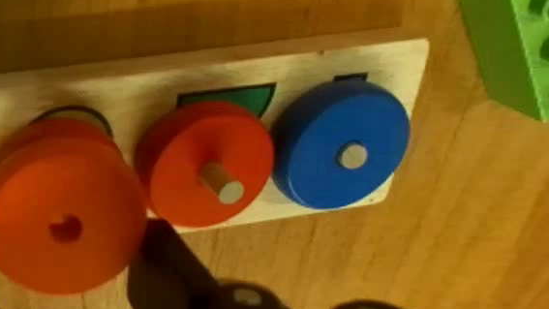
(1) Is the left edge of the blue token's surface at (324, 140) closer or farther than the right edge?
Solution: Closer
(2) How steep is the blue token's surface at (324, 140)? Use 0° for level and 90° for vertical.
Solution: 2°
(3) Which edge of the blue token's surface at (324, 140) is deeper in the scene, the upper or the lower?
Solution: Lower
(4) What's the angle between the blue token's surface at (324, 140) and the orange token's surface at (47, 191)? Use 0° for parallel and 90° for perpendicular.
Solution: 12°
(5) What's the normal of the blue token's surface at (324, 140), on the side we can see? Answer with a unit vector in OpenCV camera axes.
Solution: (0.49, 0.44, -0.75)
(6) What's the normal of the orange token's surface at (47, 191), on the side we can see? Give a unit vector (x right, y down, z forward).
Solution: (0.43, 0.28, -0.86)
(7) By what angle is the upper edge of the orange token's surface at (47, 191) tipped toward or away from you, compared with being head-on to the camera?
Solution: 19° toward
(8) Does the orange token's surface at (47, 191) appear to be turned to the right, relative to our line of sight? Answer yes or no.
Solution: Yes
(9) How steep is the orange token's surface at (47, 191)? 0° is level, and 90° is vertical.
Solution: 13°
